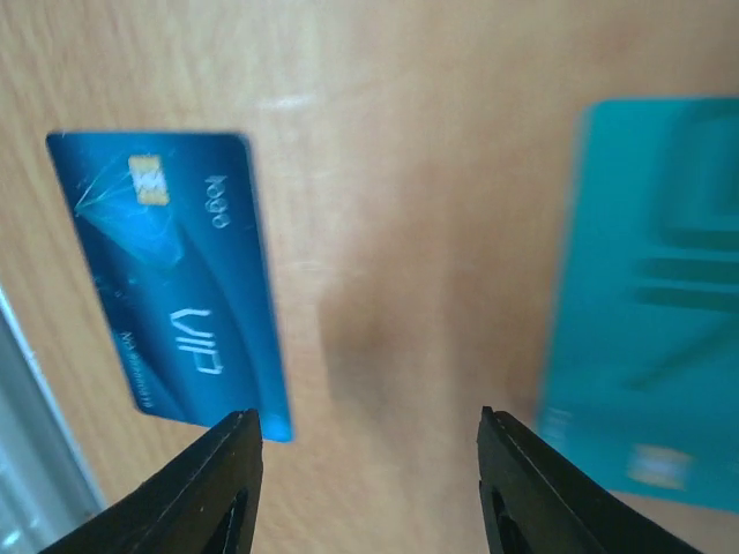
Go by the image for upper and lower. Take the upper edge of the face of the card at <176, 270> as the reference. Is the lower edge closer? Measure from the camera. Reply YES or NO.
NO

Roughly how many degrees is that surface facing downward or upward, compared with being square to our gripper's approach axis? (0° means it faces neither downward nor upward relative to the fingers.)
0 deg

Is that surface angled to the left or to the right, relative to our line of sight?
to the left

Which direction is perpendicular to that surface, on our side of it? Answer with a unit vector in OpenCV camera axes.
x=-0.26, y=0.43, z=-0.86

